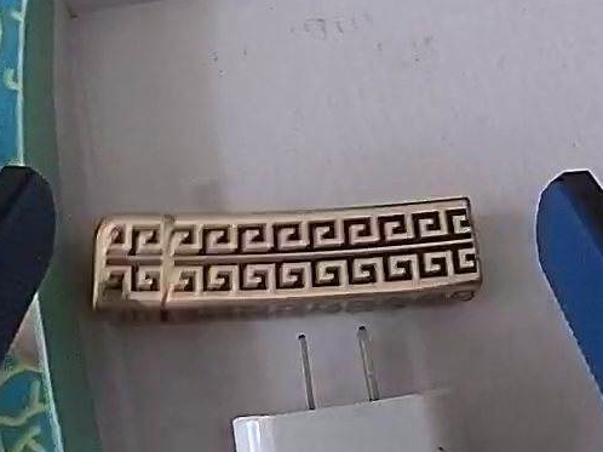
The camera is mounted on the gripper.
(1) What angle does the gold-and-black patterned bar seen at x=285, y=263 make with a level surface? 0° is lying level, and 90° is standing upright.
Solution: 1 degree.
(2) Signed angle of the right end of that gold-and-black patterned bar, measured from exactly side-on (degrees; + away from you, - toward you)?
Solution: 1
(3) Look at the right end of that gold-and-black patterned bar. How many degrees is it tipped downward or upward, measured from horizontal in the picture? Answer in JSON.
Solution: {"direction": "up", "degrees": 3}
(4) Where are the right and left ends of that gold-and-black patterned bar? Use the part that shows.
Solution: x=480, y=245 and x=90, y=267
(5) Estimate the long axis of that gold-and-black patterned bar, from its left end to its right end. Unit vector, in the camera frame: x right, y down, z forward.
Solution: [1.00, -0.06, 0.04]
